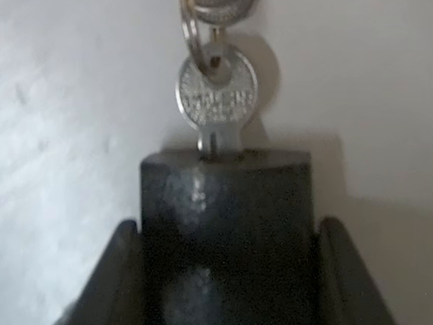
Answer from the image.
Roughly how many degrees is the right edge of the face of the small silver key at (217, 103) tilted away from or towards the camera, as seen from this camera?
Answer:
Towards the camera by 5°
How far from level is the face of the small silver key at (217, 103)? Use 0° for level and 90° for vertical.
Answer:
2°
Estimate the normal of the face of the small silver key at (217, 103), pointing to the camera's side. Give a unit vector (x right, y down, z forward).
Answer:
(-0.08, 0.22, -0.97)
